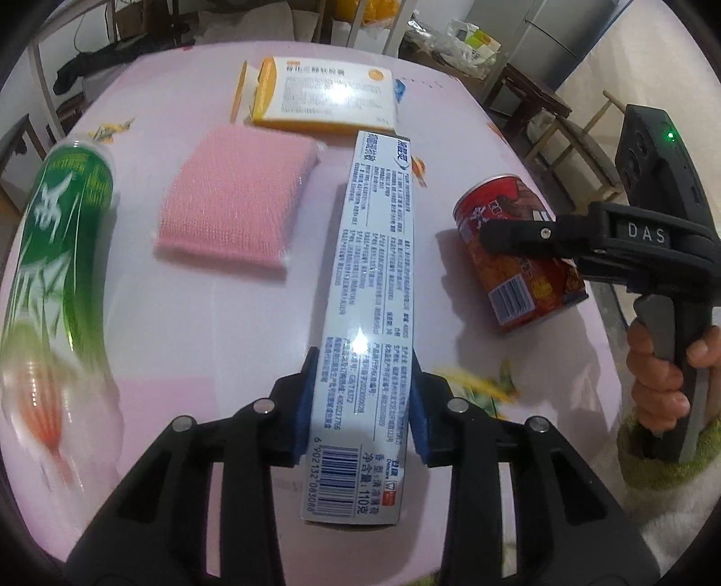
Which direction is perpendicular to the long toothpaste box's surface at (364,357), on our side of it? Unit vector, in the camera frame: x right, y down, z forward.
(0.15, -0.42, -0.90)

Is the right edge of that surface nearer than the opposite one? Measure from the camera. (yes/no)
No.

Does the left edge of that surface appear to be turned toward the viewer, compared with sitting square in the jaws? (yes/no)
Yes.

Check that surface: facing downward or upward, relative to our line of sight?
Up.

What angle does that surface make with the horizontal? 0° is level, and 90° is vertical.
5 deg.

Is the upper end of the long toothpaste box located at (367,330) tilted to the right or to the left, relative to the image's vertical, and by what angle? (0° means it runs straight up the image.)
5 deg right.

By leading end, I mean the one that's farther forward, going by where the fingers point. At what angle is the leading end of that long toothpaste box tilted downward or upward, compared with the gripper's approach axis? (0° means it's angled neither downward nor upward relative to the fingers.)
48 deg up.

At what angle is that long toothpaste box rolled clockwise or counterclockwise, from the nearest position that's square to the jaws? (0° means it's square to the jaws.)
6 deg CW.

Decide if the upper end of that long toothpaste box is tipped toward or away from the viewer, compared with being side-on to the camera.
Away.

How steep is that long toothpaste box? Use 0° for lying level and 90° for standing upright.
1 deg.

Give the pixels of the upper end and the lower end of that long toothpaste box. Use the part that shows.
(381,132) and (350,525)

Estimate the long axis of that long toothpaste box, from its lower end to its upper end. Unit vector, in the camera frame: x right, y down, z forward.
(0.08, -0.90, 0.43)

